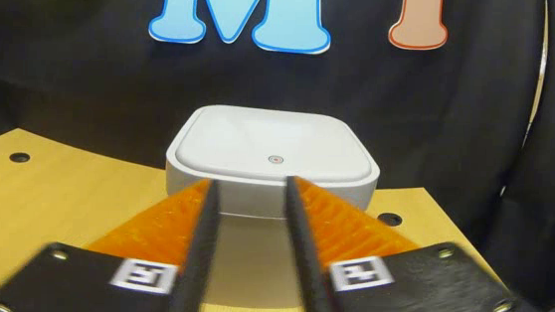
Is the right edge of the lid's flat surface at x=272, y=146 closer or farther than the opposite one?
Farther.
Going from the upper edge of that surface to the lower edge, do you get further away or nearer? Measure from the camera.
Nearer.
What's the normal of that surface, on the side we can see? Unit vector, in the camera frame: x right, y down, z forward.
[0.12, -0.87, -0.47]
